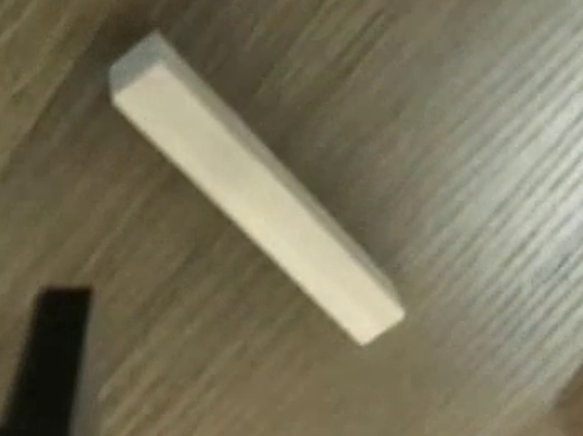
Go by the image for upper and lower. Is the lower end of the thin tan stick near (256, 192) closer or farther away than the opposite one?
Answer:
Farther away
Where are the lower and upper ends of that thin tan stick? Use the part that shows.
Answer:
(391, 331) and (123, 54)
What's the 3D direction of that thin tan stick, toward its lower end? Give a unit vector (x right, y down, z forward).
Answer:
[0.58, 0.60, 0.55]
